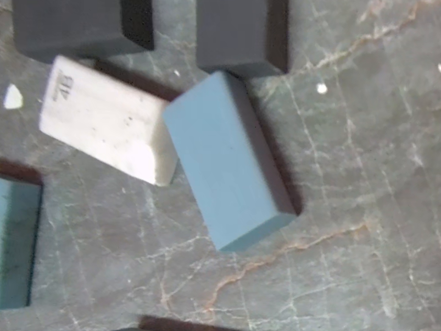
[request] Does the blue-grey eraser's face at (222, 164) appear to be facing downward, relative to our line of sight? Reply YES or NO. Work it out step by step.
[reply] Normal (right, down, forward): [-0.70, -0.17, -0.69]
Result: NO
